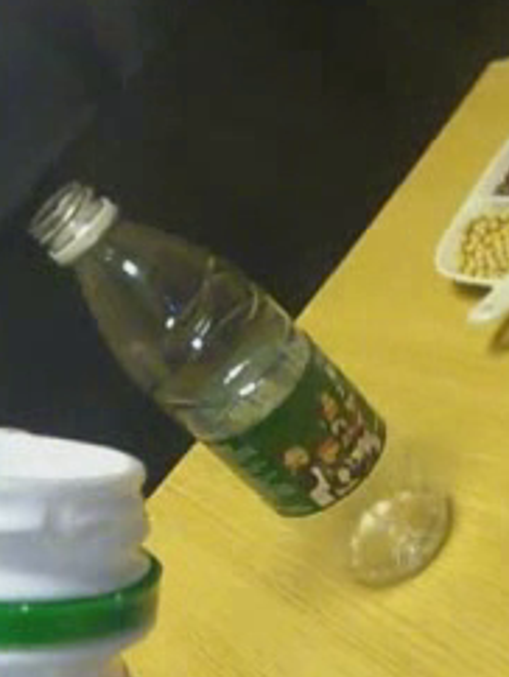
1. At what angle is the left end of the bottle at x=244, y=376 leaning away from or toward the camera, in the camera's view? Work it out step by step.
Ends: left x=47, y=199; right x=426, y=564
Axis, right to left (right, down, forward): x=-0.63, y=-0.70, z=-0.35
Result: Toward by 24 degrees.
